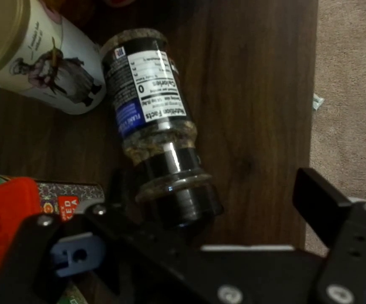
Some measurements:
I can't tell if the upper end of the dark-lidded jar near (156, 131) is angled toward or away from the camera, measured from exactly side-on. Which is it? away from the camera
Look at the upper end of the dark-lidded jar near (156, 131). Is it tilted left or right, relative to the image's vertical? left
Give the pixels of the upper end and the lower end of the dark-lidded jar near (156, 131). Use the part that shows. (128, 30) and (184, 227)
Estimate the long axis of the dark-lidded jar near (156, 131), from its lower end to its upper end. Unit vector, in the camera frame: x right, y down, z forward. (-0.28, -0.95, 0.16)
